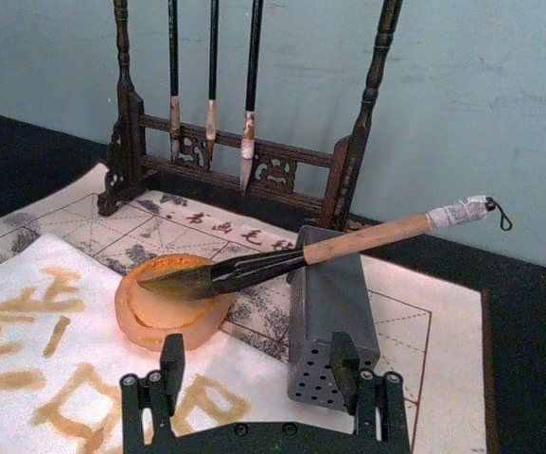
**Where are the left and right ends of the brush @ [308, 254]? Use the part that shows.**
[142, 299] and [498, 202]

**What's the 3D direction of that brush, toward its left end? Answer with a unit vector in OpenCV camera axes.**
x=-0.91, y=0.29, z=0.30

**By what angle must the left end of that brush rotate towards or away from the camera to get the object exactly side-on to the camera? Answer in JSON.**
{"turn": "towards", "degrees": 16}

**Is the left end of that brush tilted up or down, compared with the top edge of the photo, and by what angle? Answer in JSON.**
{"direction": "down", "degrees": 15}

